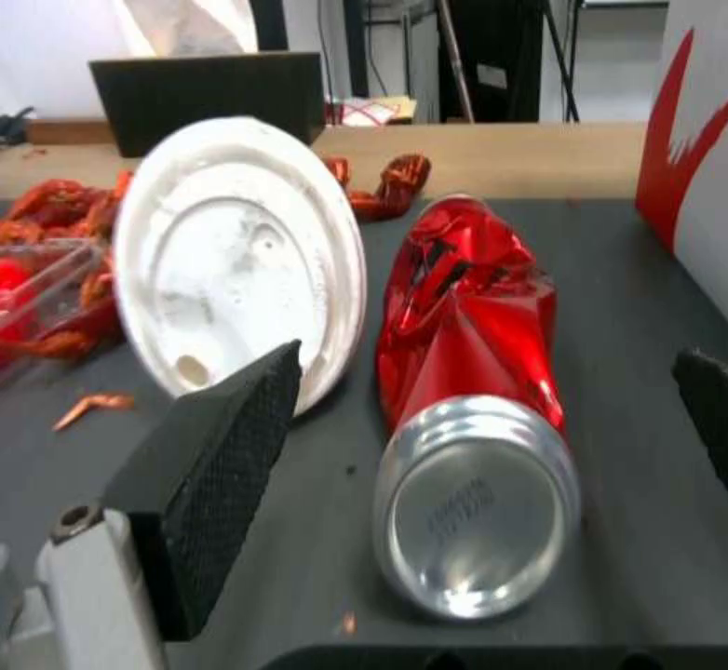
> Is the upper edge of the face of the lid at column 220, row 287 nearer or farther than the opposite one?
Nearer
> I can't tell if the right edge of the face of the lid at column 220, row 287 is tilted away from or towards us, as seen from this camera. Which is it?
Towards
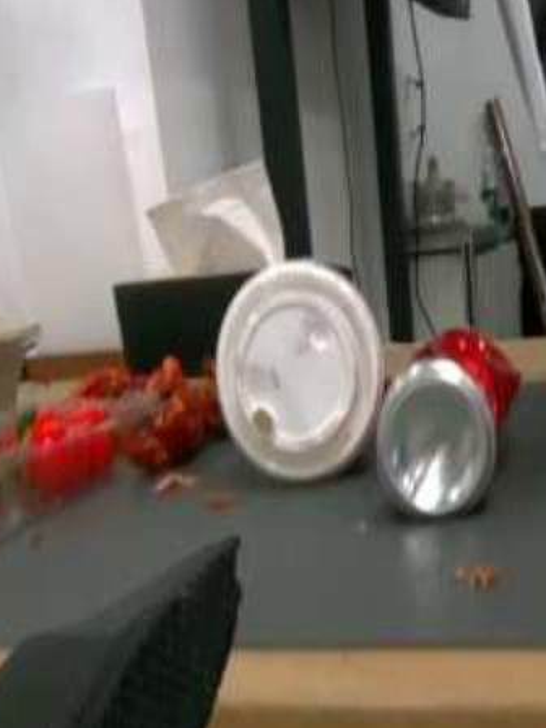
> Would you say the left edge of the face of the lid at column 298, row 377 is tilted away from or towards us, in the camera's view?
Away
